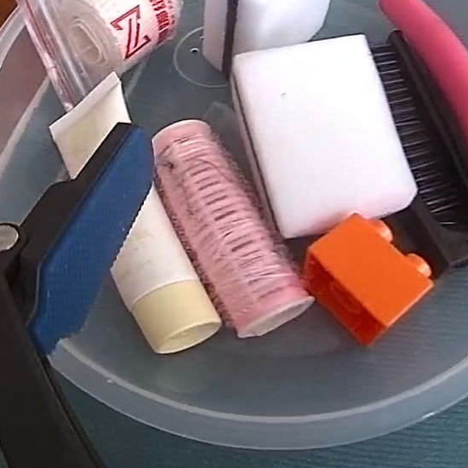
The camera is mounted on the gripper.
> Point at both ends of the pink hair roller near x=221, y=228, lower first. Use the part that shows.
x=276, y=328 and x=173, y=124
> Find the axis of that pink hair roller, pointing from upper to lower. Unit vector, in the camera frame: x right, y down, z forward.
(0.41, 0.86, -0.31)
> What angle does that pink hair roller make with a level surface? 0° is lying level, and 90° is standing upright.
3°
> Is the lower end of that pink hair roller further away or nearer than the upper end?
nearer
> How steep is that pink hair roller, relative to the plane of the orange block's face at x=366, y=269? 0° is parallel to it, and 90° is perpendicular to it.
2°
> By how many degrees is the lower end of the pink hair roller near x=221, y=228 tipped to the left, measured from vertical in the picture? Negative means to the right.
-27
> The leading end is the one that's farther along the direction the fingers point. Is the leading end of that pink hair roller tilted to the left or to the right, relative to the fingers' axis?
to the left
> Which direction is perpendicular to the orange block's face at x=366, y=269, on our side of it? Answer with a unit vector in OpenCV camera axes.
(-0.06, -0.35, -0.93)
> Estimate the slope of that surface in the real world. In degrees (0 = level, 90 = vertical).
1°
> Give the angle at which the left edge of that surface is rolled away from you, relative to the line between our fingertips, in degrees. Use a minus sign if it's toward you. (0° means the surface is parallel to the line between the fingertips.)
-5
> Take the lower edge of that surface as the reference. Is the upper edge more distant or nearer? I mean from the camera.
more distant
